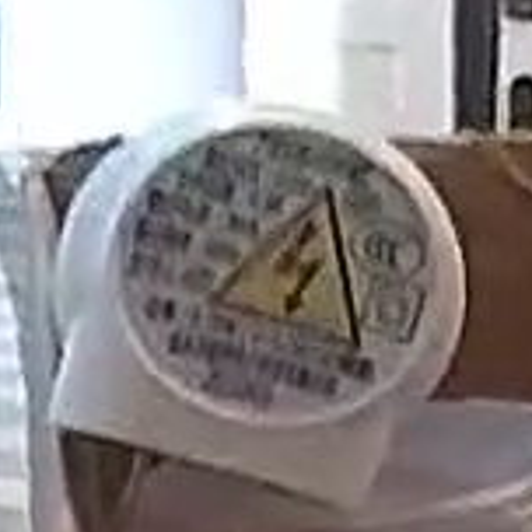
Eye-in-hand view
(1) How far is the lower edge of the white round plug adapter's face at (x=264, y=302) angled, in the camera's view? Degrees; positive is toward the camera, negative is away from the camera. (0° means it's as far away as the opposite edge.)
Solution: 4
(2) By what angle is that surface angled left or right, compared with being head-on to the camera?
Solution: right by 8 degrees
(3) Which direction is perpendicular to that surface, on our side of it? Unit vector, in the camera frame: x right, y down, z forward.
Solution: x=0.13, y=-0.09, z=-0.99
